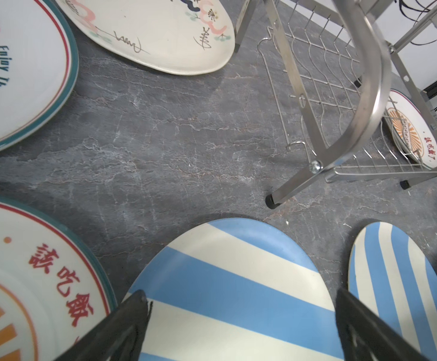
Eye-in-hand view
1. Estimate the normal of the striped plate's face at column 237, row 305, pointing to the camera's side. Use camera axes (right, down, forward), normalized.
[0.32, -0.35, -0.88]
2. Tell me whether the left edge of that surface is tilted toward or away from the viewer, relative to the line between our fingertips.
toward the viewer
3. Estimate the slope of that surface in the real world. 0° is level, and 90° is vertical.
2 degrees
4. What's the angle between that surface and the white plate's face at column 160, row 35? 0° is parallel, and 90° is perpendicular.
3 degrees
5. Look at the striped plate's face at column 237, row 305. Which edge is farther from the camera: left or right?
the right edge
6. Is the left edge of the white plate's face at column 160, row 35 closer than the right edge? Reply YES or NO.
YES
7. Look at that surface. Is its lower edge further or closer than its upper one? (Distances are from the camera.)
closer
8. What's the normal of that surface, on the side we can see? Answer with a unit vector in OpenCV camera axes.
[0.31, -0.40, -0.86]
